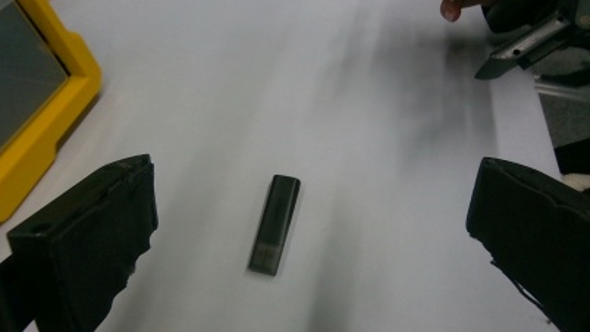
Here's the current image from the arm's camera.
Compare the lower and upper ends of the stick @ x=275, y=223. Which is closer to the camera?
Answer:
Lower.
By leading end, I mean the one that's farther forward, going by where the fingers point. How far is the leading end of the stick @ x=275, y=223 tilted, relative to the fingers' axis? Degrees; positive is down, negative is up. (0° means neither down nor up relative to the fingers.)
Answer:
-40
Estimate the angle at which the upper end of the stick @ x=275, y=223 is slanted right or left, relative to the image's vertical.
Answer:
15° right.
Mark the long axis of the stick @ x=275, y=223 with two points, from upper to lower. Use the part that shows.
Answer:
x=287, y=175 and x=262, y=273
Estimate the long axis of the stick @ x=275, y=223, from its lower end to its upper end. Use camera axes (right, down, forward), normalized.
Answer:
[0.21, -0.84, 0.51]
